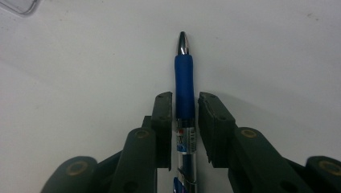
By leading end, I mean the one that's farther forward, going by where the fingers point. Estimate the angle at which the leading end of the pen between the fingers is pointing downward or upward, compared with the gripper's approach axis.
up by 71 degrees

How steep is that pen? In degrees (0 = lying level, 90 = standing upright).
2 degrees

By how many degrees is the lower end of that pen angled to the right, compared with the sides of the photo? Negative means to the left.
2

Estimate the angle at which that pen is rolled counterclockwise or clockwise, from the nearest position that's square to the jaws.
CCW by 2 degrees

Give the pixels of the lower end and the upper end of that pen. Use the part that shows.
column 187, row 192 and column 182, row 31

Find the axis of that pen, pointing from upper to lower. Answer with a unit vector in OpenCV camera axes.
x=0.03, y=1.00, z=-0.02

